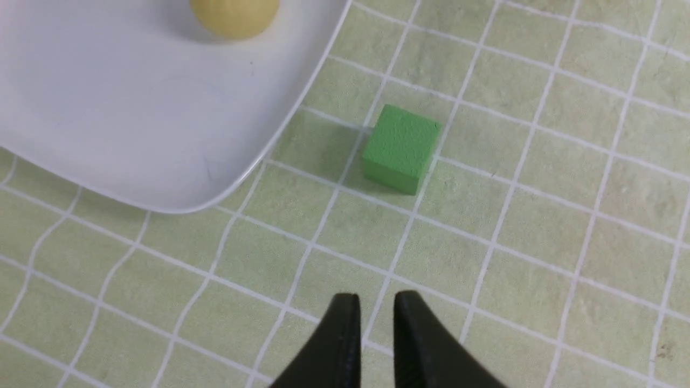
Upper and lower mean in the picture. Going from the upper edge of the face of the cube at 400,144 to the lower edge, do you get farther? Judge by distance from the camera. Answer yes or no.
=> no
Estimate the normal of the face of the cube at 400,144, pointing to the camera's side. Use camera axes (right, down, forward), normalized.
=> x=-0.07, y=-0.28, z=-0.96
